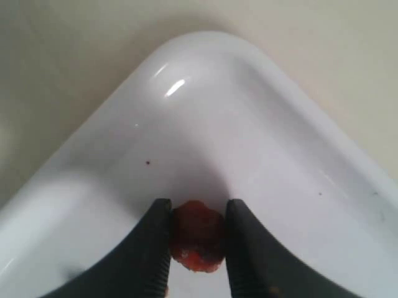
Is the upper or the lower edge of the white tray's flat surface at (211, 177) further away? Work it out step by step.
Normal (right, down, forward): [-0.08, 0.13, -0.99]
Result: the lower edge
